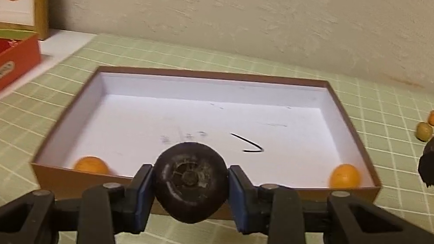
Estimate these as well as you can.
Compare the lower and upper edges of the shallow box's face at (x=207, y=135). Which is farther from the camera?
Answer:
The upper edge
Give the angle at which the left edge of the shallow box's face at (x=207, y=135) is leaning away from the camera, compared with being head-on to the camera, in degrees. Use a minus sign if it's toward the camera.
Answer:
-5
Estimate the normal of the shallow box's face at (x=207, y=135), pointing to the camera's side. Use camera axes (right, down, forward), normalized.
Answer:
[0.07, -0.81, -0.58]
